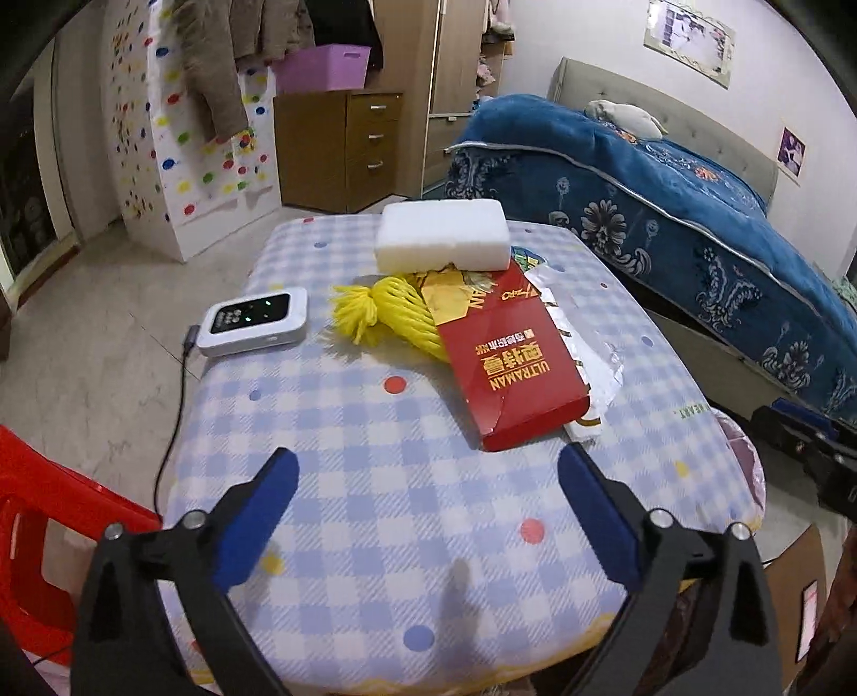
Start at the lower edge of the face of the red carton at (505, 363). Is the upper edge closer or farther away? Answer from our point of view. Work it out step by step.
Normal (right, down, forward): [-0.04, -0.45, -0.89]
Result: Farther away

